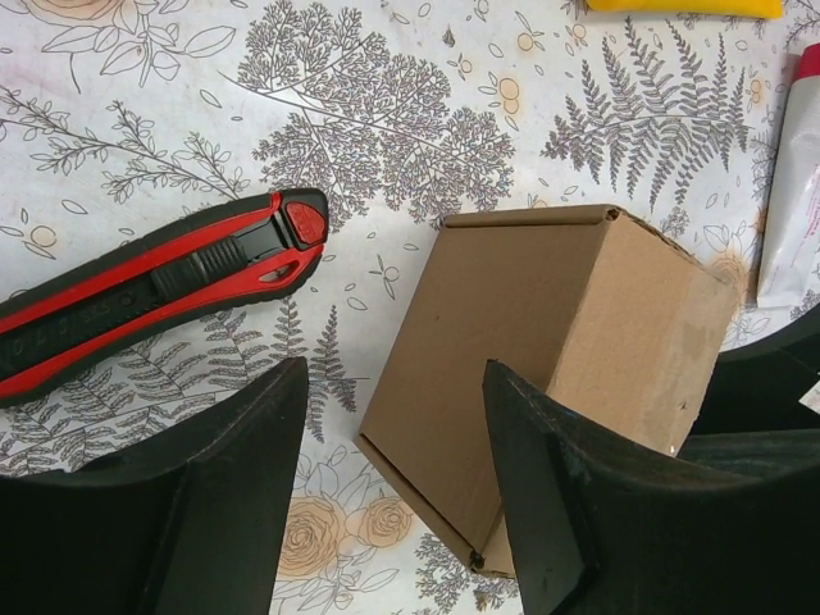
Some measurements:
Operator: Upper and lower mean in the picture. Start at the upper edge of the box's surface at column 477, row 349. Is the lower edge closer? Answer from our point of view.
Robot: yes
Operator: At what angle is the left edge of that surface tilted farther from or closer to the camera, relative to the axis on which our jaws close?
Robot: farther by 57°
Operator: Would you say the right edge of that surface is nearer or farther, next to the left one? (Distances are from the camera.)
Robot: nearer
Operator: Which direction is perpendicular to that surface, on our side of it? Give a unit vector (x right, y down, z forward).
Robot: x=-0.83, y=-0.35, z=-0.43
